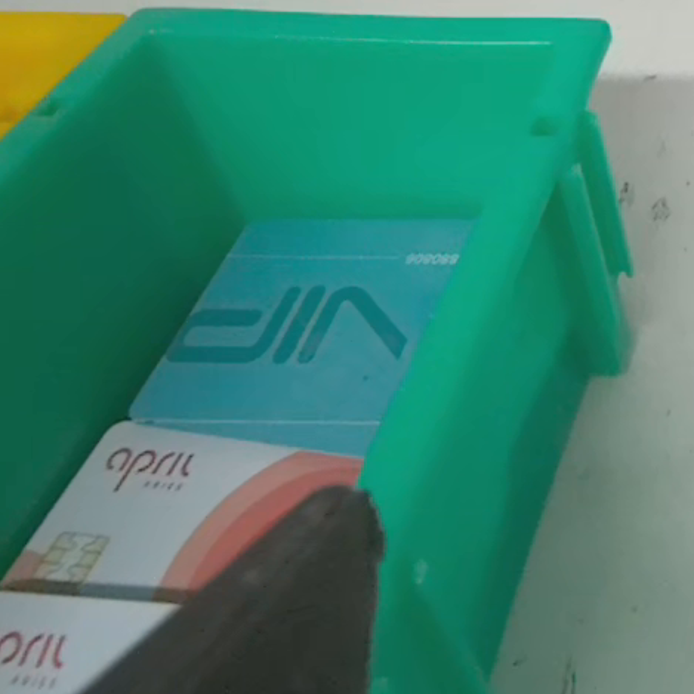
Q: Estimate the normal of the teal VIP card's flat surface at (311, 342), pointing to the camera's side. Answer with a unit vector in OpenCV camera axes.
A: x=-0.26, y=-0.62, z=-0.74
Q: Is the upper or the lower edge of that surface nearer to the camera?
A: lower
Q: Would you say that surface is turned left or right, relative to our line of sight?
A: left
